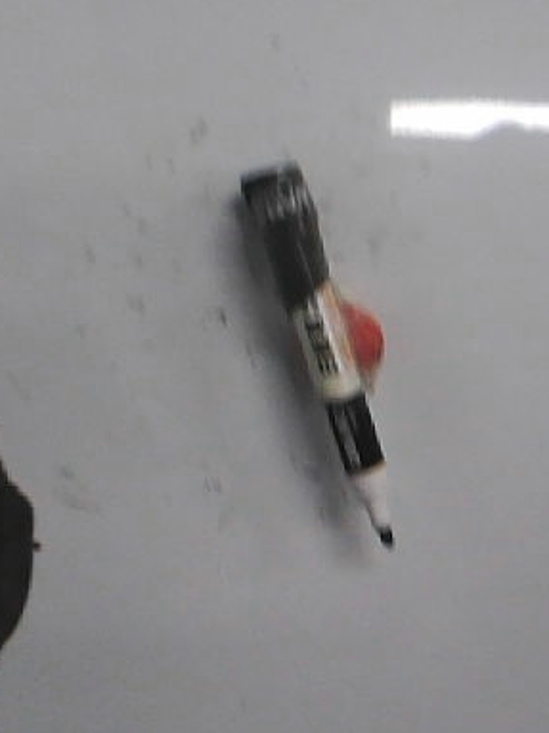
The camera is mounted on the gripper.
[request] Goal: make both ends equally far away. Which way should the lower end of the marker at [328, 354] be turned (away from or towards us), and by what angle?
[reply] Turn it towards us by 12°.
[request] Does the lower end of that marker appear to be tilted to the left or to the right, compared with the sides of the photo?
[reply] Right.
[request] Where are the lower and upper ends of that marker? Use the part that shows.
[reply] [390, 546] and [266, 167]
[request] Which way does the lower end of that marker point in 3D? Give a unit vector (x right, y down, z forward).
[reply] (0.32, 0.93, 0.19)
